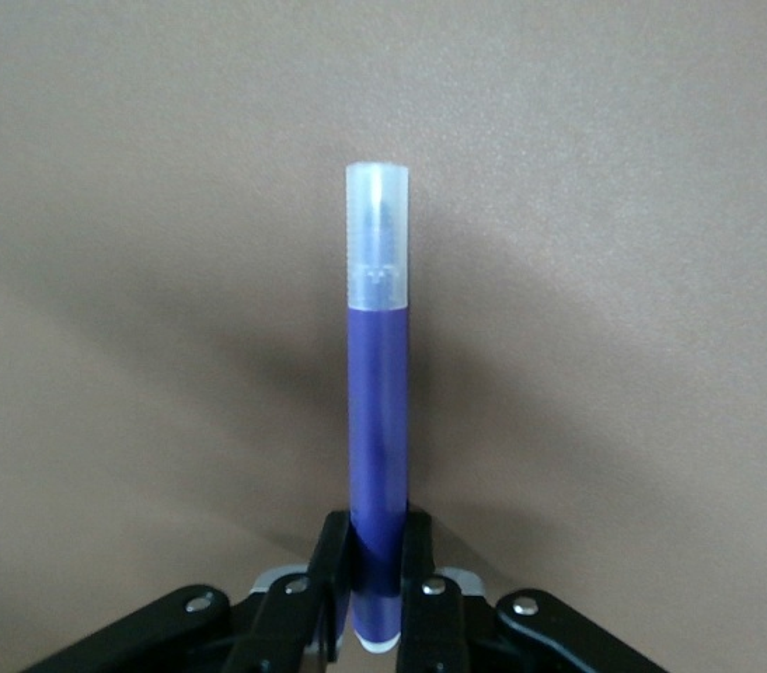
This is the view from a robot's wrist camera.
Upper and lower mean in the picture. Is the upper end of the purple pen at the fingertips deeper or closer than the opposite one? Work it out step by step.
Ends: upper column 376, row 163; lower column 378, row 651
Axis, lower to upper (right, down, forward): (0.00, -0.98, -0.20)
Result: closer
